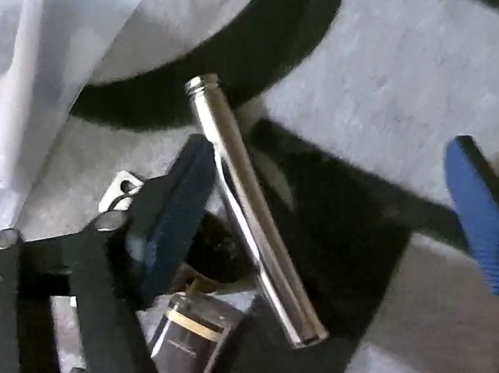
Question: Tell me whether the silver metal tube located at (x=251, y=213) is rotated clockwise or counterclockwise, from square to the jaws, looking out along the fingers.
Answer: CCW

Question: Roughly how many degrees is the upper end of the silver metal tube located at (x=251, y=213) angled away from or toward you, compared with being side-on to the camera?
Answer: Away by 10 degrees

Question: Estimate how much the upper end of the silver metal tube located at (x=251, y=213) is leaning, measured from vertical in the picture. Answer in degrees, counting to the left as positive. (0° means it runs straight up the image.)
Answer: 22

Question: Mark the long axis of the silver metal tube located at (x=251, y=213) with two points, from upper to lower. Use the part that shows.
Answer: (x=202, y=74) and (x=312, y=346)

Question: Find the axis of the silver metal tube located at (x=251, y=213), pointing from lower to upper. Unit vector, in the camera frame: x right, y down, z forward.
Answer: [-0.34, -0.91, 0.22]

